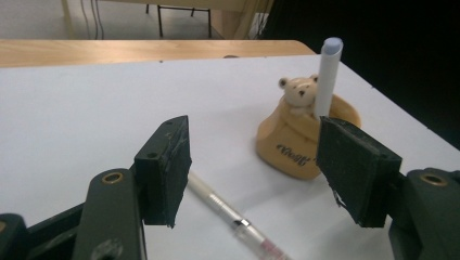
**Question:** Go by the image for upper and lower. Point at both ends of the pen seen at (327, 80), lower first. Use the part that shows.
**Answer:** (320, 119) and (334, 37)

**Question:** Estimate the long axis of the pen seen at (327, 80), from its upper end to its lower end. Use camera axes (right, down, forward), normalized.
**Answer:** x=0.16, y=0.65, z=0.74

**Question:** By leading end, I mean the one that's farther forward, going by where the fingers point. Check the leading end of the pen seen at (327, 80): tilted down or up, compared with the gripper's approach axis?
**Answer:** Down

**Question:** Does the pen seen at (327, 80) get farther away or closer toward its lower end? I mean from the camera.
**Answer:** Farther away

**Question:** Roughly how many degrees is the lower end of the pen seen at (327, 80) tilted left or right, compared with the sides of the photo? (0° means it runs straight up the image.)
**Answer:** Left by 10 deg

